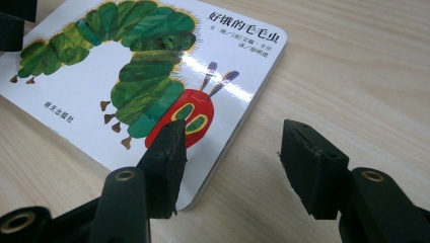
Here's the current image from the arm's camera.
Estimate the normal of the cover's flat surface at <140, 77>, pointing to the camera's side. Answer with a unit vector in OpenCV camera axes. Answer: (-0.10, -0.40, -0.91)
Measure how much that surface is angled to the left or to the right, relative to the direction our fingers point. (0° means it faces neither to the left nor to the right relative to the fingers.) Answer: to the left by 8 degrees
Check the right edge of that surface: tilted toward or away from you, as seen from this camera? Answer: toward me
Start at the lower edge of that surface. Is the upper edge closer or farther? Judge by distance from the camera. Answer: farther
